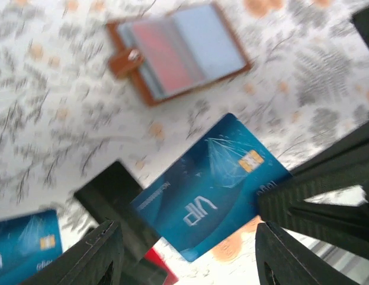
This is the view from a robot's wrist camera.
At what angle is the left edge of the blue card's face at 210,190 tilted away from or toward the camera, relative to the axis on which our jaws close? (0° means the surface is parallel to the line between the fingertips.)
11° away from the camera
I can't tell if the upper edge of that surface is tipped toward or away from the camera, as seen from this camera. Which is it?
toward the camera
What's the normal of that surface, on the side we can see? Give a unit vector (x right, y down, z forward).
(-0.22, 0.26, -0.94)
